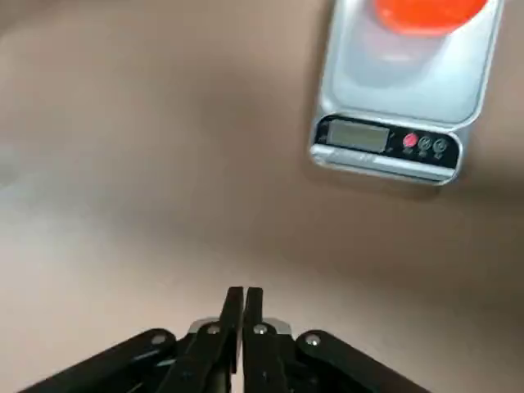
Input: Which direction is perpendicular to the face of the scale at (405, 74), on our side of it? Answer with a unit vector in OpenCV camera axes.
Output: (-0.06, 0.07, -1.00)
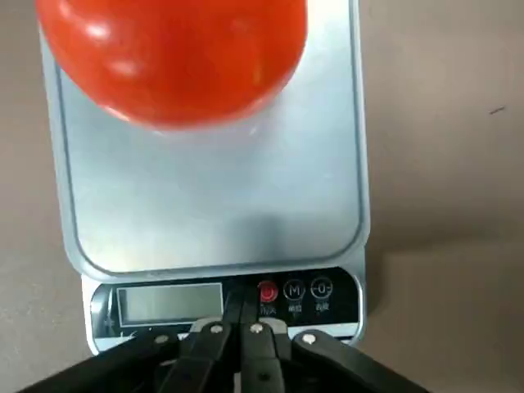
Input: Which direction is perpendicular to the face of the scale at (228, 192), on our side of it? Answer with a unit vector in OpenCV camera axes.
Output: (0.04, 0.04, -1.00)
